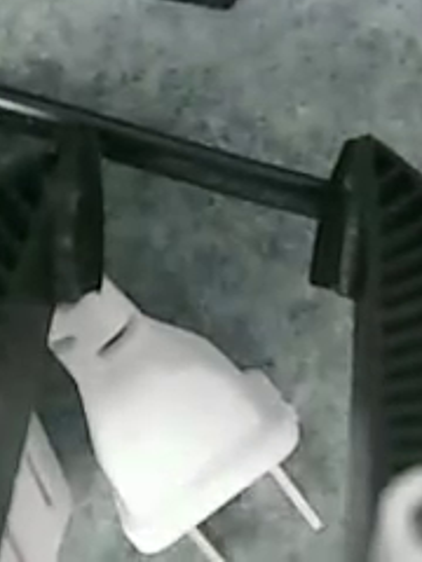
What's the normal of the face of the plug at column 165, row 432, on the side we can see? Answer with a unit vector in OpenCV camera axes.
x=0.17, y=0.30, z=-0.94
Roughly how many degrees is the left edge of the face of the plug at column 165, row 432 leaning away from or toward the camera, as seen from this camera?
8 degrees toward
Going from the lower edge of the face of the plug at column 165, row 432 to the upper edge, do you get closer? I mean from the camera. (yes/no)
Yes
